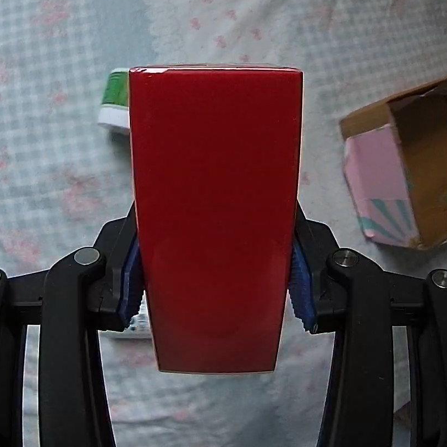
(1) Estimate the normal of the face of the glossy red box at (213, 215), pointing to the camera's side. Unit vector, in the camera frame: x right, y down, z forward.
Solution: x=0.03, y=0.43, z=-0.90
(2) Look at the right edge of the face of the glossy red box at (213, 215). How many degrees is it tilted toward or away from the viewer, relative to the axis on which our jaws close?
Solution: 0°
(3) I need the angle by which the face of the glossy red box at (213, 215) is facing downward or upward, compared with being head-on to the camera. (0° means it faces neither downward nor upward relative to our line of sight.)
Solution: Down by 24°
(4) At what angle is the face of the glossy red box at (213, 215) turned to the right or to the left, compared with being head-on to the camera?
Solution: 0°
